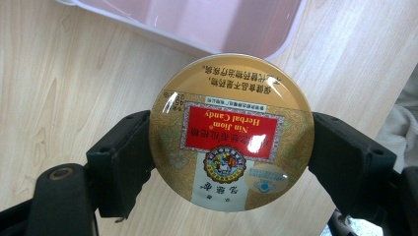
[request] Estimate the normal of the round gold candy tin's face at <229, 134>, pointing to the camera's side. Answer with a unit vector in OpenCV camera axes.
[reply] x=-0.05, y=0.21, z=-0.98
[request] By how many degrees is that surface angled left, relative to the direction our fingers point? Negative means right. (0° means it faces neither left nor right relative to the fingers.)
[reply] 3
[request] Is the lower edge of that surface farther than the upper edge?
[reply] yes
